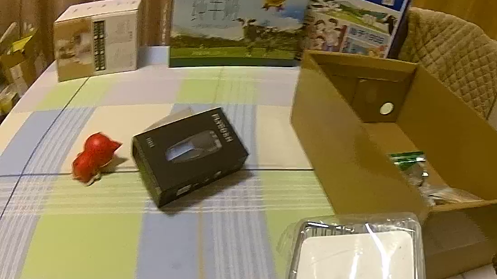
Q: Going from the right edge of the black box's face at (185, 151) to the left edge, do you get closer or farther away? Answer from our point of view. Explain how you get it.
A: Normal (right, down, forward): x=0.36, y=-0.51, z=-0.78
Result: closer
